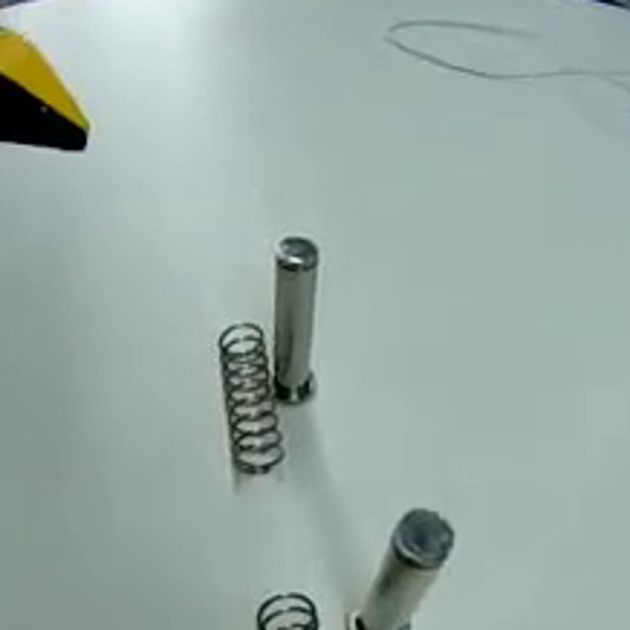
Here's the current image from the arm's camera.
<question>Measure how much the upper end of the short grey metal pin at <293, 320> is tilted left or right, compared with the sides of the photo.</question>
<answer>right by 2°</answer>
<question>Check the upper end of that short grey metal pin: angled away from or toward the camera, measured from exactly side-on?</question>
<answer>toward</answer>
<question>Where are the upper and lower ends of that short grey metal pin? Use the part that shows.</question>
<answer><297, 238> and <290, 403></answer>
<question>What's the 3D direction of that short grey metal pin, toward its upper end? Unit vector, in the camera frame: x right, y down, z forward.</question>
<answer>[0.06, -0.71, -0.70]</answer>
